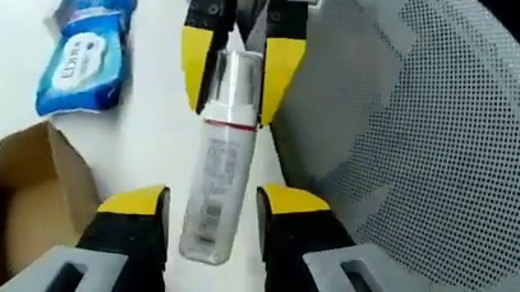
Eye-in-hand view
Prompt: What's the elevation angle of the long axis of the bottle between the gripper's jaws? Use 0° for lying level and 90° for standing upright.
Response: 29 deg

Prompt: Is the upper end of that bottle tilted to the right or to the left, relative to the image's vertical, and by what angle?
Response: 10 deg right

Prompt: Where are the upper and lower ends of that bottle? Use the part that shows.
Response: column 242, row 50 and column 203, row 263

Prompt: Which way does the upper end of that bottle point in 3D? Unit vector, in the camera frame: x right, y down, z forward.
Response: [0.15, -0.99, 0.01]

